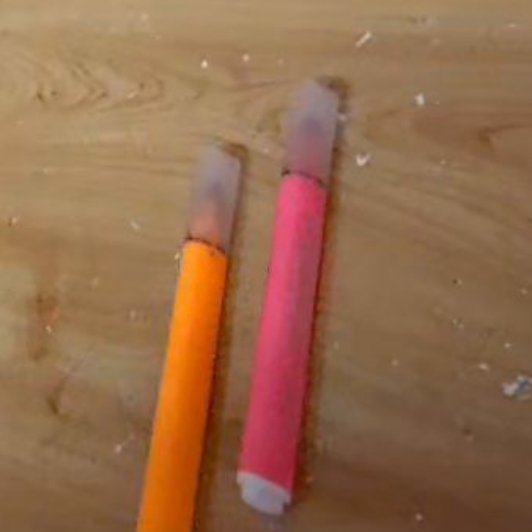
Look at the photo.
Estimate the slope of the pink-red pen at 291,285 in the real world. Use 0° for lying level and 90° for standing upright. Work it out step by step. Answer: Ends: lower 264,512; upper 316,80
Axis, upper to lower (right, down, forward): x=-0.20, y=0.90, z=-0.39
Up: x=-0.43, y=-0.43, z=-0.79
Result: 0°
